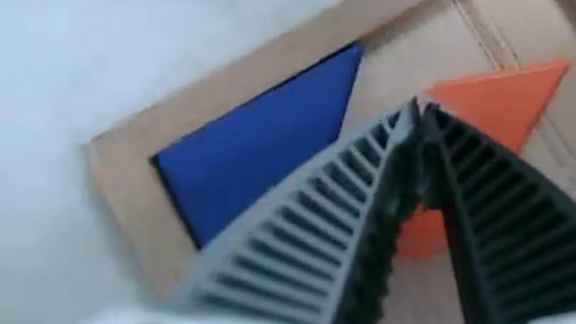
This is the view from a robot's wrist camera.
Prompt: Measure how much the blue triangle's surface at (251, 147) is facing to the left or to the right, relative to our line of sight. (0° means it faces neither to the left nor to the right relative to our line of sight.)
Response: 9° left

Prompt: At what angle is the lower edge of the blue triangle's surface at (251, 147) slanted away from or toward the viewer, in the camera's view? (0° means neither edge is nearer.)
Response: 3° toward

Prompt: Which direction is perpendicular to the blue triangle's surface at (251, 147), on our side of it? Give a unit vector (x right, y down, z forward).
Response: x=-0.10, y=-0.04, z=-0.99

